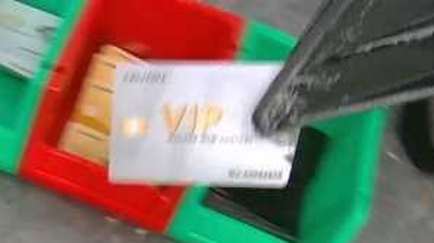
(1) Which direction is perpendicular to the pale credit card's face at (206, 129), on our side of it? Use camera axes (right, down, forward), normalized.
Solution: [0.09, 0.08, -0.99]
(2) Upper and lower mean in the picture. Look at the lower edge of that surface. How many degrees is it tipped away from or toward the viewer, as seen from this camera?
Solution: Away by 5°.
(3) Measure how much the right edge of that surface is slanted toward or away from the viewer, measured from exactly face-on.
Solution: Away by 4°.
